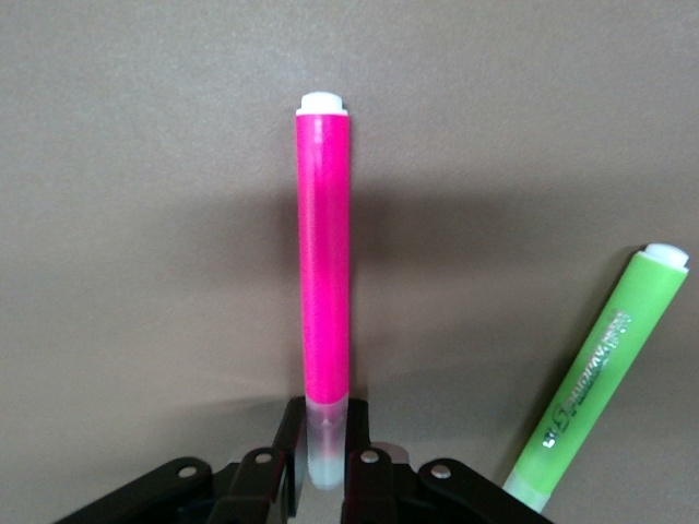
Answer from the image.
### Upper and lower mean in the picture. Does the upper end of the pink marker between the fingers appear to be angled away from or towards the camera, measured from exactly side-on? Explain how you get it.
Ends: upper x=320, y=92; lower x=328, y=488
Axis, lower to upper (right, down, forward): (0.00, -0.97, -0.26)
Result: towards

